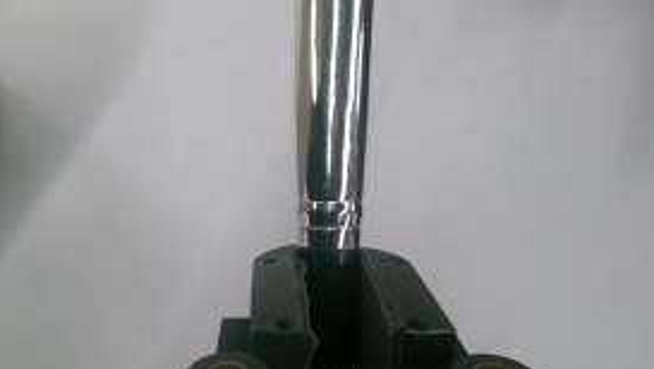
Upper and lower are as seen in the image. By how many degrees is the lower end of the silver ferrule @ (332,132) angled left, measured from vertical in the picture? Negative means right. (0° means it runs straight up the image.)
2
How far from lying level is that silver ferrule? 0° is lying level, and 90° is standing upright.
24 degrees
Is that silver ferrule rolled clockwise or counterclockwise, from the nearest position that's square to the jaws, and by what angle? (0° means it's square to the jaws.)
1 degree clockwise
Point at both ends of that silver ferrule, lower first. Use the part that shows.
(328,248) and (336,0)
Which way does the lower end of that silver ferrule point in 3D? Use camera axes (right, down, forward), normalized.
[-0.02, 1.00, -0.01]
